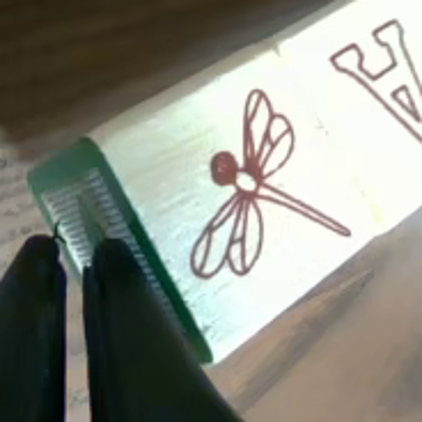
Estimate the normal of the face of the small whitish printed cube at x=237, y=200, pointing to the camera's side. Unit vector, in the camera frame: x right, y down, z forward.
[0.52, -0.03, -0.86]
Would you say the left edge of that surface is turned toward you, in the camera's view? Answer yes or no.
yes
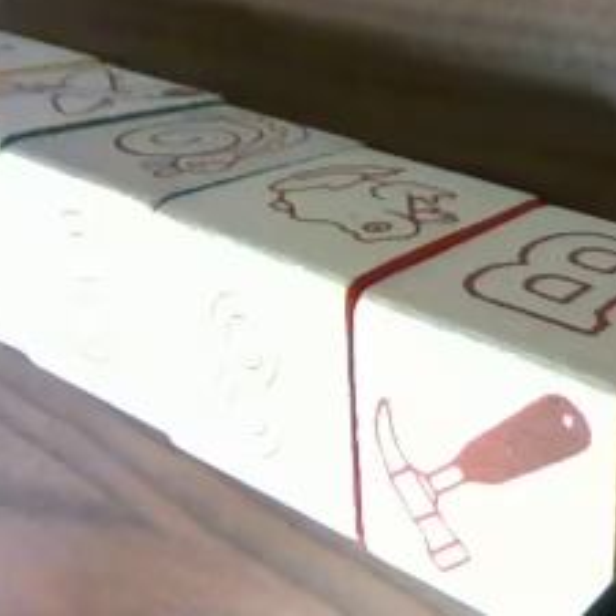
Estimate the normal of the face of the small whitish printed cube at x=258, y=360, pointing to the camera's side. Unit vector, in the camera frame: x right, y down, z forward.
[-0.77, 0.35, -0.54]
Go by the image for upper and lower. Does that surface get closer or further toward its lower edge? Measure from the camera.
further
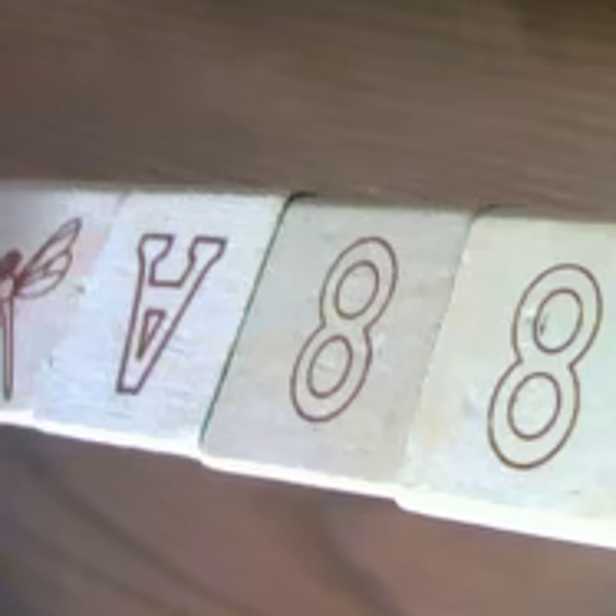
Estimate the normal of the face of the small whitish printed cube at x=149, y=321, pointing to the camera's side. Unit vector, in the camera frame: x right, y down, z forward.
[-0.80, -0.11, -0.59]
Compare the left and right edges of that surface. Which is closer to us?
the right edge
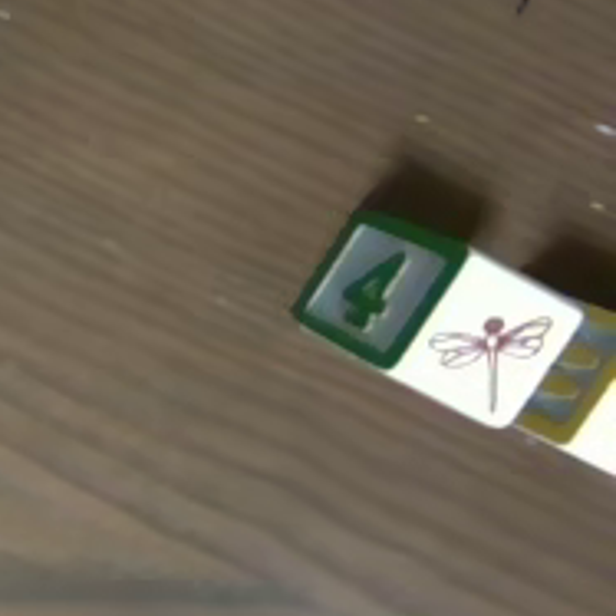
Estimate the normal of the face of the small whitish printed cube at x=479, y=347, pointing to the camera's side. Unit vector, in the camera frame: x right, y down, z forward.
[0.56, 0.36, -0.75]
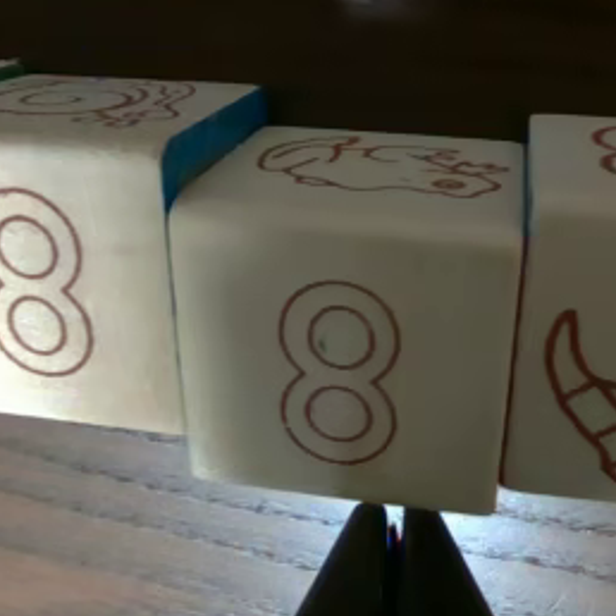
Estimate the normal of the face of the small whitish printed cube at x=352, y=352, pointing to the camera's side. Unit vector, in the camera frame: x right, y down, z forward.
[-0.23, 0.43, -0.87]
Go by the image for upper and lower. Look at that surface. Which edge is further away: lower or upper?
the lower edge
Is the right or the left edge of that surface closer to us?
the right edge
